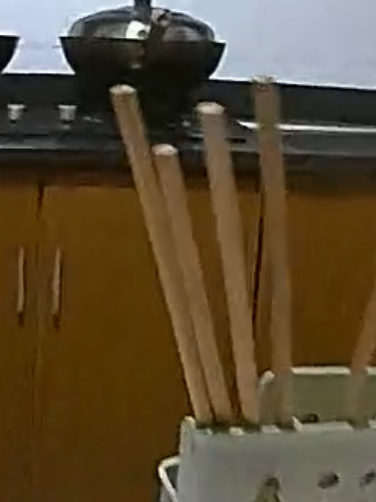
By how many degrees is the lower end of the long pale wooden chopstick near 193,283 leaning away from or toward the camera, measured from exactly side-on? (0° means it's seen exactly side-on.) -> 26 deg away from the camera.
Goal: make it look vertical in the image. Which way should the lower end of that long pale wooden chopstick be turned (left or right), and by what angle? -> Turn it 13 deg left.
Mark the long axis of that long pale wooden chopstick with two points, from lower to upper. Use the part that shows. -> 223,423 and 161,144
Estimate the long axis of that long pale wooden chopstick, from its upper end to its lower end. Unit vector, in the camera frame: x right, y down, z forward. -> [0.21, 0.89, 0.40]
